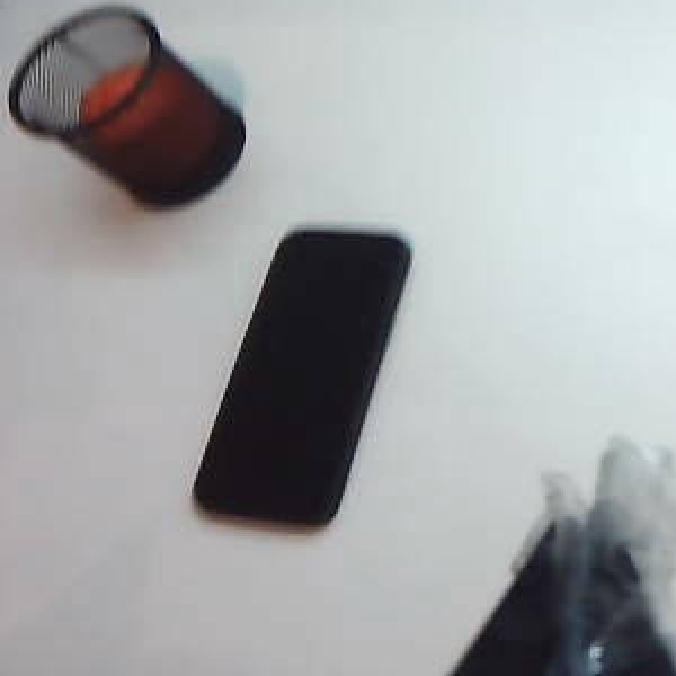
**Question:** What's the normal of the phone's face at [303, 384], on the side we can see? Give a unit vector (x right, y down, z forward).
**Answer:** [-0.46, -0.35, -0.82]

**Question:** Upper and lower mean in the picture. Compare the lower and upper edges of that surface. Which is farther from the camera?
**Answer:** Upper.

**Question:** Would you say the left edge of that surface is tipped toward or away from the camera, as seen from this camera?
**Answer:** Away.

